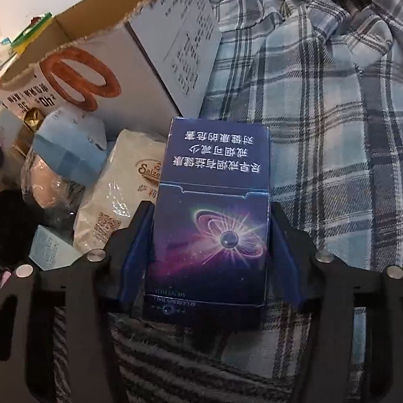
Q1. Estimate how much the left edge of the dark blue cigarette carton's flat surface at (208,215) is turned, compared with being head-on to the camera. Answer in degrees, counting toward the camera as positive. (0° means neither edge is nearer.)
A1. 2

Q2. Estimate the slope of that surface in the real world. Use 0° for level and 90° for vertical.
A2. 19 degrees

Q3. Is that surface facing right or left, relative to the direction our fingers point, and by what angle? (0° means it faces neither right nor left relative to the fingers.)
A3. 1 degree right

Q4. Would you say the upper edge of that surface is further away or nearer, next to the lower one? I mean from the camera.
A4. further away

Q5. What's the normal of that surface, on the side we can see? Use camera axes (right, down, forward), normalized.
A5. x=0.00, y=-0.23, z=-0.97

